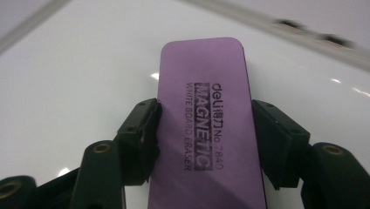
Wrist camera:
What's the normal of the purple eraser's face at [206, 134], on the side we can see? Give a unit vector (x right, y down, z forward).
x=-0.11, y=-0.37, z=-0.92

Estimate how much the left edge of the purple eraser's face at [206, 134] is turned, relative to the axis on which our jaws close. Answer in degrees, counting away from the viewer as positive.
7

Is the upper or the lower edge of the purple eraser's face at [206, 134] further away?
The upper edge.

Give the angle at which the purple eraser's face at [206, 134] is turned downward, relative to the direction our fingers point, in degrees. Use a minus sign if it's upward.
-40

